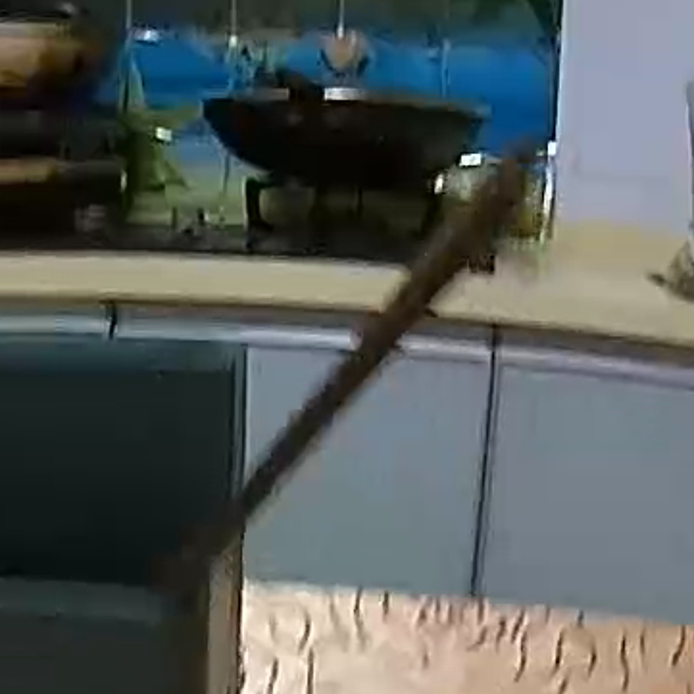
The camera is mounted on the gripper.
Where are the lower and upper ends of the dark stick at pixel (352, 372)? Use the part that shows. (176, 588) and (527, 159)
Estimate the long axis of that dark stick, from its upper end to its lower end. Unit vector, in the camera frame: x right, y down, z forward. [-0.56, 0.71, 0.42]
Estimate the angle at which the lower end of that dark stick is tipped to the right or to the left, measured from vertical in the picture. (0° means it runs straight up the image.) 39° to the left
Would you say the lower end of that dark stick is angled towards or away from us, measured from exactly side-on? Away from us
